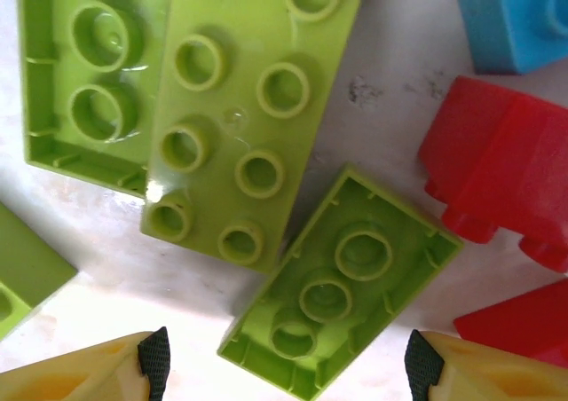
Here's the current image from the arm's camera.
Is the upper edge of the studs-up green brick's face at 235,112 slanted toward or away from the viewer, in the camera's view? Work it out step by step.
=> Normal (right, down, forward): [-0.10, 0.38, -0.92]
Result: toward the viewer
